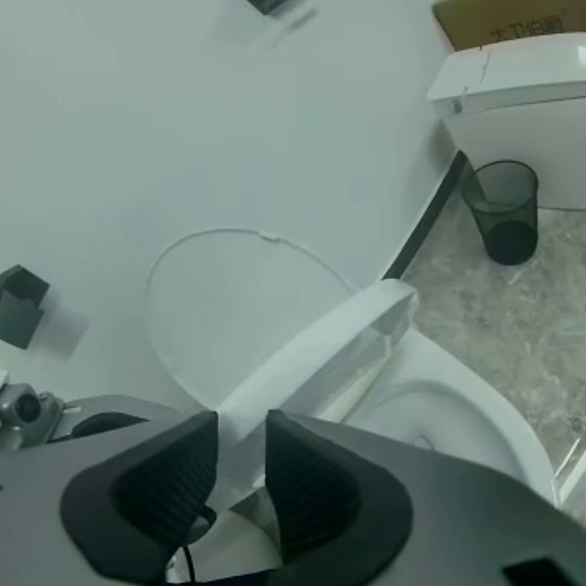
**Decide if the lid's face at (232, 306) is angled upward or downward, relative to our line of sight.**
Down

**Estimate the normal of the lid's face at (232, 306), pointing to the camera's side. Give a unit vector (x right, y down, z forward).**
[0.30, 0.21, -0.93]

